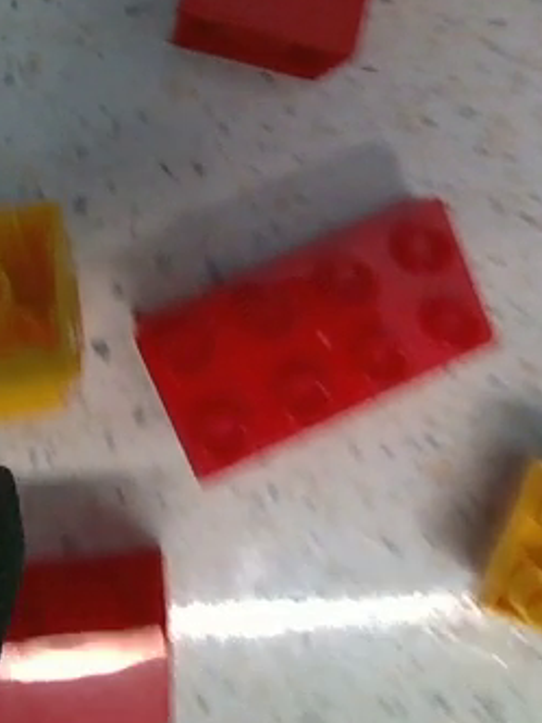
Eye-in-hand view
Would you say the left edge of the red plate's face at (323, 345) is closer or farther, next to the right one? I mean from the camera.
closer
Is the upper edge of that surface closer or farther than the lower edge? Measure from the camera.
closer
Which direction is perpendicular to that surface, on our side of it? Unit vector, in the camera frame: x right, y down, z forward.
x=0.20, y=0.25, z=-0.95
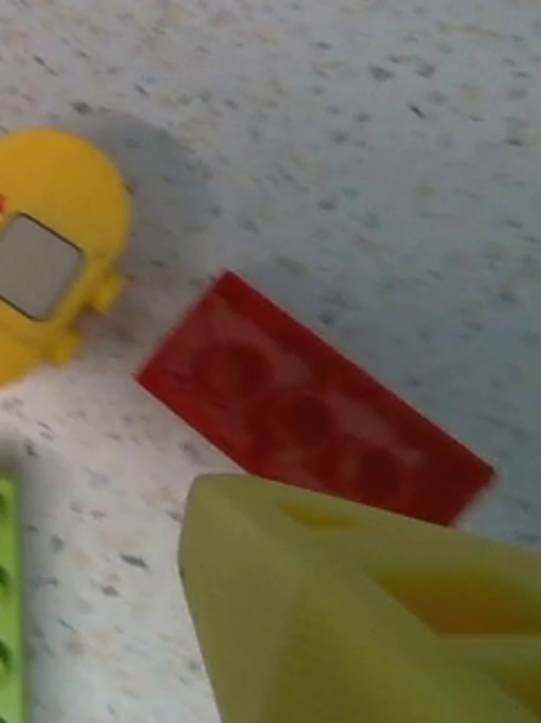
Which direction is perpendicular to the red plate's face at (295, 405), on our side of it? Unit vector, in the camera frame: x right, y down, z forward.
x=0.12, y=0.06, z=-0.99
